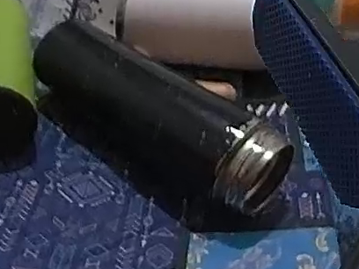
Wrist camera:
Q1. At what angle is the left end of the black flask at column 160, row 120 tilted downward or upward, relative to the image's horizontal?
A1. 33° up

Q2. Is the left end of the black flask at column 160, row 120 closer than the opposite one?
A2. No

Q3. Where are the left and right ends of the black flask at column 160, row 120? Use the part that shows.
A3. column 42, row 40 and column 281, row 192

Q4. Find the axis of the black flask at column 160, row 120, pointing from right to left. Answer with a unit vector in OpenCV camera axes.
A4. x=-0.73, y=-0.50, z=0.48

